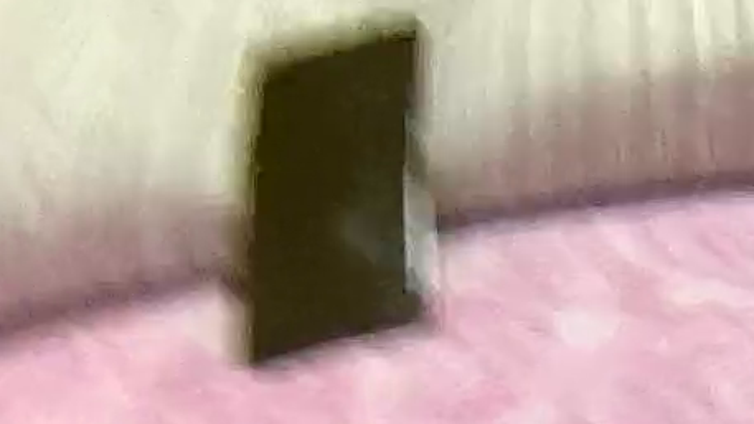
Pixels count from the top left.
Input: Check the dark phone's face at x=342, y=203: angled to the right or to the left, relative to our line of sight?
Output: To the left
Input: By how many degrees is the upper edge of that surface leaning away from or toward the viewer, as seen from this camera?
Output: 36 degrees away from the viewer
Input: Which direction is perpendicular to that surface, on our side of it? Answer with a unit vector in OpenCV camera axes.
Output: (-0.17, -0.57, -0.80)
